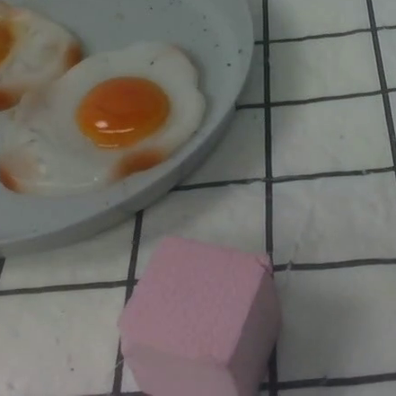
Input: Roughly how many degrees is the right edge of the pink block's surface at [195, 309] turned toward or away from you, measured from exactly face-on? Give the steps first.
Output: Normal (right, down, forward): (-0.21, -0.59, -0.78)
Result: 14° toward me
